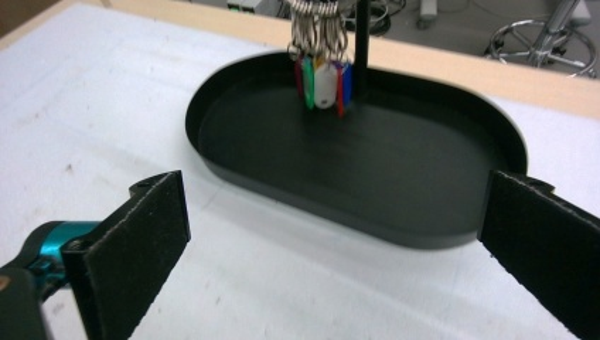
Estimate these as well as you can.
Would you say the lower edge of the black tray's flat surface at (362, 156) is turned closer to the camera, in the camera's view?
yes

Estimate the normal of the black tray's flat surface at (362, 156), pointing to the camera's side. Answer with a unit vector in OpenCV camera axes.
x=-0.12, y=-0.53, z=-0.84

